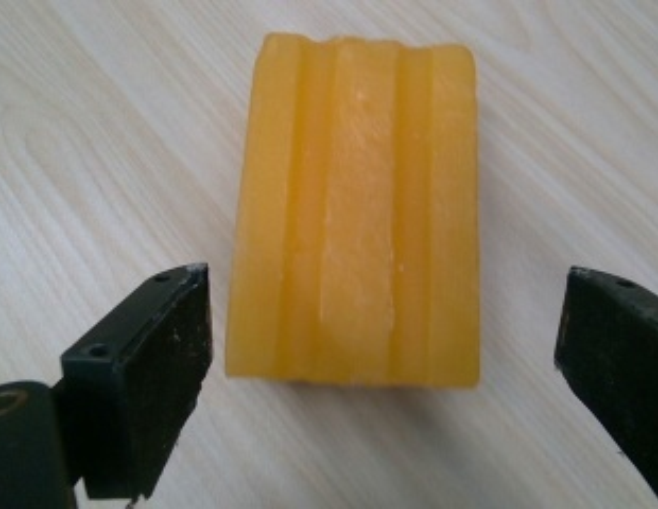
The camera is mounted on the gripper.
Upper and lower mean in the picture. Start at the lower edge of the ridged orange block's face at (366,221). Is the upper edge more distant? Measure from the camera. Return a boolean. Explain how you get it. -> Normal (right, down, forward): x=0.00, y=-0.21, z=-0.98
Result: true
